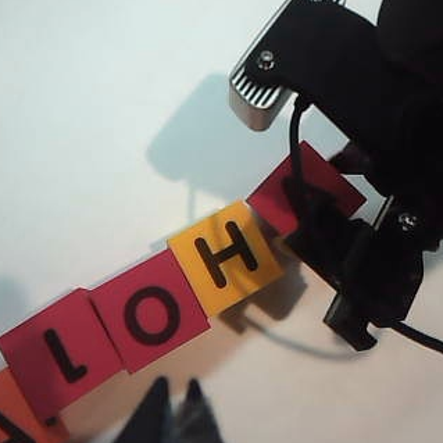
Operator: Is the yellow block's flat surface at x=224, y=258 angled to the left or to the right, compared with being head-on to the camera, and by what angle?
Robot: To the right by 2°
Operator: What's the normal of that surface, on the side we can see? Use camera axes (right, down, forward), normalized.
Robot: (0.02, -0.16, -0.99)
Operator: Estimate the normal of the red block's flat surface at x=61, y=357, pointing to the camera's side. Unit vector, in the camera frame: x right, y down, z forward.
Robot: (0.06, -0.16, -0.99)
